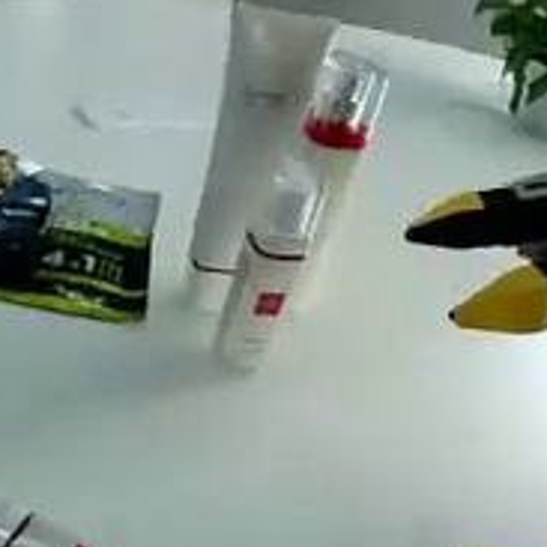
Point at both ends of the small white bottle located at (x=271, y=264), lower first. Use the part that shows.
(x=234, y=366) and (x=306, y=161)
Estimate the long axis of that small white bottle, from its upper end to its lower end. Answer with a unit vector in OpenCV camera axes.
(-0.30, 0.83, 0.47)
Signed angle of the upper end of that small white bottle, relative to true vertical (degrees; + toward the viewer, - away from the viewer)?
-4
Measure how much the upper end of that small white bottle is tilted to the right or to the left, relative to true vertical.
0°.
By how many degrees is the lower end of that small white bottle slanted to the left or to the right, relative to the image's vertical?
To the left by 19°.
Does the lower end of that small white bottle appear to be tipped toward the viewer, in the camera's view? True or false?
False.
